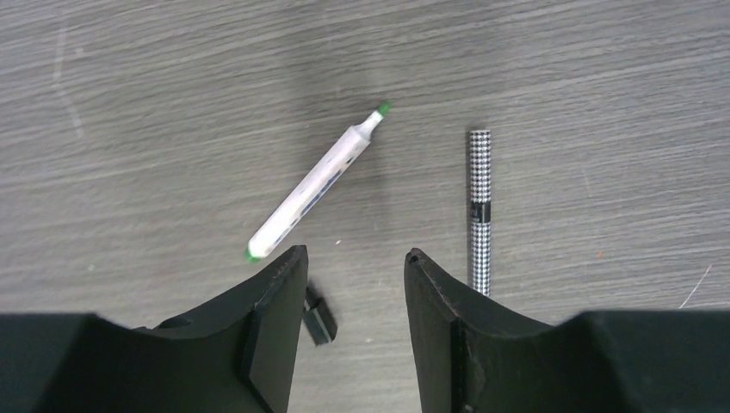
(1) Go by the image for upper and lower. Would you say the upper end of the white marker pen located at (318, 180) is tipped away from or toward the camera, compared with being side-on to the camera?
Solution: Toward
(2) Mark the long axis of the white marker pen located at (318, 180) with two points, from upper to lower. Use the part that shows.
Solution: (387, 101) and (248, 260)
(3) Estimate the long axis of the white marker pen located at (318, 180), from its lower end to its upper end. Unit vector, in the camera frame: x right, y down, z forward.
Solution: [0.67, -0.71, -0.23]
